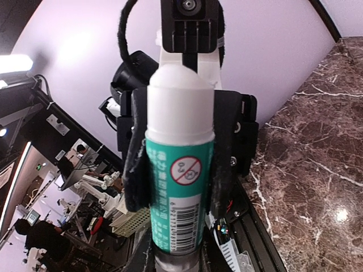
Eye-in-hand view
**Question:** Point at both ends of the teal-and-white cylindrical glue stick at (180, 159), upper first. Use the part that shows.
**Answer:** (182, 64) and (178, 254)

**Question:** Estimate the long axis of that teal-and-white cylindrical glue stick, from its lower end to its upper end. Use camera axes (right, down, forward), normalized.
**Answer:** x=0.02, y=-0.97, z=-0.26

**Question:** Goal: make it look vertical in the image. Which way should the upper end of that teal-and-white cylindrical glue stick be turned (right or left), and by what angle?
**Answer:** turn it left by 1°

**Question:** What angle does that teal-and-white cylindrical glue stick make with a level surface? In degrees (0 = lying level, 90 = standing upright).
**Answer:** 43°

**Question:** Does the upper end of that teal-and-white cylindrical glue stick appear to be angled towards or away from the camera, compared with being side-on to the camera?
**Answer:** towards

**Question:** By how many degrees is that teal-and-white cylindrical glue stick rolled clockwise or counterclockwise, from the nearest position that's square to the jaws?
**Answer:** clockwise by 1°

